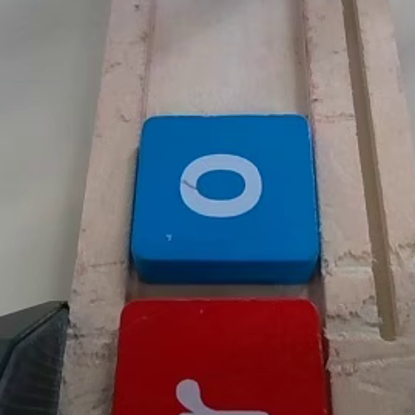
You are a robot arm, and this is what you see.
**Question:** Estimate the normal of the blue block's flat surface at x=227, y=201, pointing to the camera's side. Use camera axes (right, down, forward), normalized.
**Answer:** (-0.05, -0.60, -0.80)

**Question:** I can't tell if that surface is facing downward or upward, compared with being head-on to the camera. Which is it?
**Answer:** Up

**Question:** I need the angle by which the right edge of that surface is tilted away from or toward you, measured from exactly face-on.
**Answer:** 2° toward

